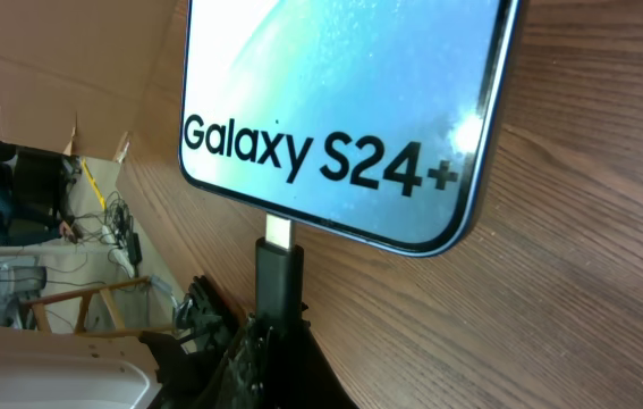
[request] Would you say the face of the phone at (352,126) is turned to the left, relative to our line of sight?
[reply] Yes.
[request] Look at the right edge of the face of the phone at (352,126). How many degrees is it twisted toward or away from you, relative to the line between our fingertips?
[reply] Toward me by 34°.
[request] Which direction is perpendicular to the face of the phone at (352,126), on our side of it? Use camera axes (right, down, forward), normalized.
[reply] x=-0.49, y=0.03, z=-0.87
